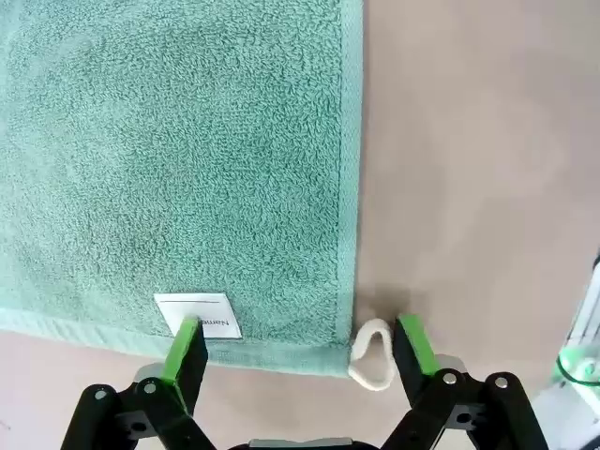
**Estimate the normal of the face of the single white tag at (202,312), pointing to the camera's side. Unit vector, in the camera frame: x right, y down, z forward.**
x=-0.05, y=0.32, z=-0.95

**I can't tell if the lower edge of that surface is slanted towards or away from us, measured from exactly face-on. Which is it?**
Away.

